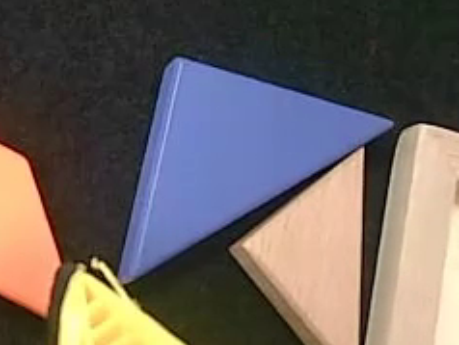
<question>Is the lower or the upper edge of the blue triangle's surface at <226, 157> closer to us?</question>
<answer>The lower edge.</answer>
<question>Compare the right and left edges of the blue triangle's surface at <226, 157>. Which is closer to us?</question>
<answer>The left edge.</answer>
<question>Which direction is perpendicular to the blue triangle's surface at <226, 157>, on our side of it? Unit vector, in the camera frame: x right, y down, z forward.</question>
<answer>x=0.40, y=-0.17, z=-0.90</answer>
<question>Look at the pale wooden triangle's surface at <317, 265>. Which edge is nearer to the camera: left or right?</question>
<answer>The left edge.</answer>
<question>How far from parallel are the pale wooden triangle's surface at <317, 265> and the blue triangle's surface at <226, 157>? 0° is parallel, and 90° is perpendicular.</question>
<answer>1 degree.</answer>
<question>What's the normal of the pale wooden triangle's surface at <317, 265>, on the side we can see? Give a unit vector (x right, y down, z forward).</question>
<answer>x=0.41, y=-0.18, z=-0.89</answer>
